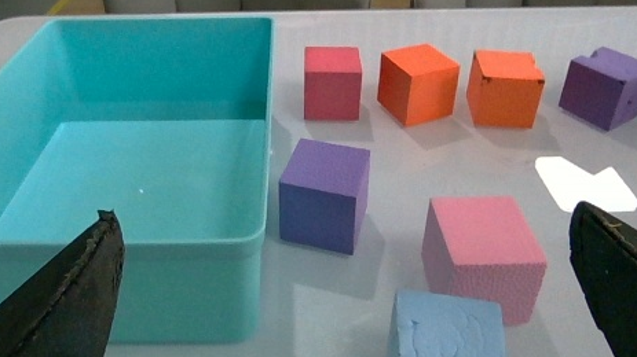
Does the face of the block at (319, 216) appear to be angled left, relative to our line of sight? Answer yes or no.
Yes
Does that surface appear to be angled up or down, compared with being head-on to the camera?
Down
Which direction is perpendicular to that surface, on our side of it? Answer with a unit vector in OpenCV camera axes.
x=-0.22, y=0.65, z=-0.73
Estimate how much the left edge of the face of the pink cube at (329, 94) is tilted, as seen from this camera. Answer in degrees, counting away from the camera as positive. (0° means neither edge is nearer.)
-4
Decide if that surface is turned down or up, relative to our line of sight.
Down
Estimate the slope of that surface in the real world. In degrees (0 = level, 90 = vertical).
87°
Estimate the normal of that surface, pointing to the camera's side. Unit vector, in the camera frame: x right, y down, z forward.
x=0.04, y=0.66, z=-0.75
